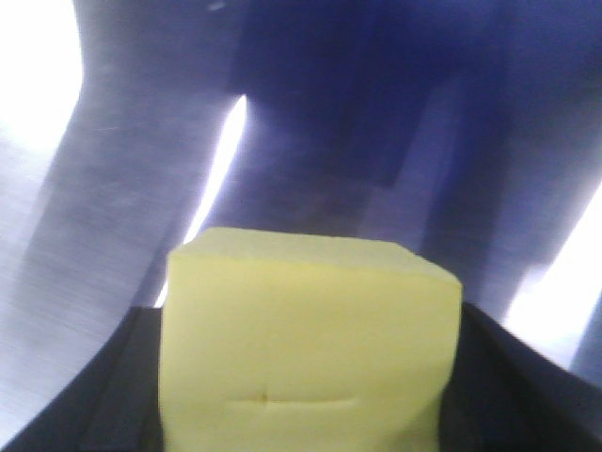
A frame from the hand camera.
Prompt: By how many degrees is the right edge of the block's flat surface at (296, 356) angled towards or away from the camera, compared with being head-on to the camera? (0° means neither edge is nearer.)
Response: 6° away from the camera

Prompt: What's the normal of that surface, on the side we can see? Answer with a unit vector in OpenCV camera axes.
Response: x=0.11, y=0.04, z=-0.99

